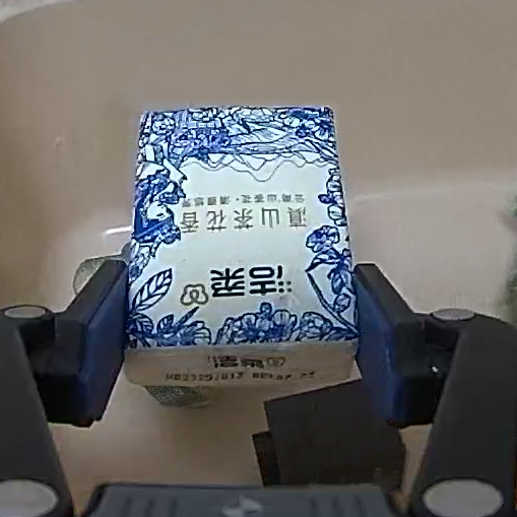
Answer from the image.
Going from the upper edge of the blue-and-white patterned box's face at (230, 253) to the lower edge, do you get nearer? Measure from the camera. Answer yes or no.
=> yes
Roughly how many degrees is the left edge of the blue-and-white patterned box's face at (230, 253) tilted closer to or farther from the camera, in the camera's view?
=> farther by 3°
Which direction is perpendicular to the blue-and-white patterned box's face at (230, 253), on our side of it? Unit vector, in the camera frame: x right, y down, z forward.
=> [-0.01, -0.48, -0.88]
